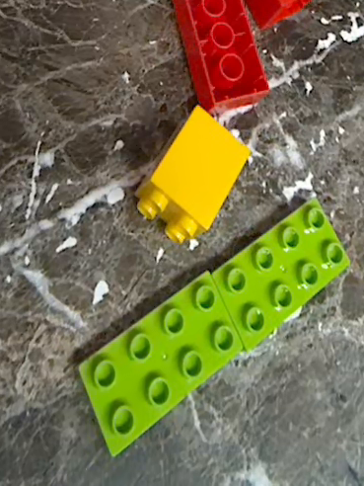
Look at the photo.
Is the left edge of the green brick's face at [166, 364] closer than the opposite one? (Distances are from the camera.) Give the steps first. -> Normal (right, down, forward): x=0.26, y=-0.15, z=-0.95
Result: Yes
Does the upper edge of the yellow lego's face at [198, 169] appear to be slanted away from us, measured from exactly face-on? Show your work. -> Normal (right, down, forward): x=0.28, y=-0.12, z=-0.95
Result: Yes
